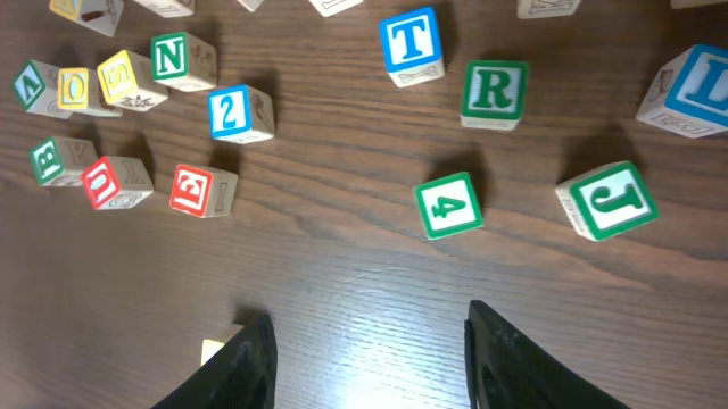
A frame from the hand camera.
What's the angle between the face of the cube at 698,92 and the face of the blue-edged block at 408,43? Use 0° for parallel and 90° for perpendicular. 2°
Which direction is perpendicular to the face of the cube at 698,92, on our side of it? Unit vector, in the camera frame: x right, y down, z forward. (-0.26, 0.01, -0.96)
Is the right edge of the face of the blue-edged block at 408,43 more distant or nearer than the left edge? nearer
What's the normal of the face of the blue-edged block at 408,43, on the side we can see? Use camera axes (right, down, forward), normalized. (-0.28, 0.04, -0.96)
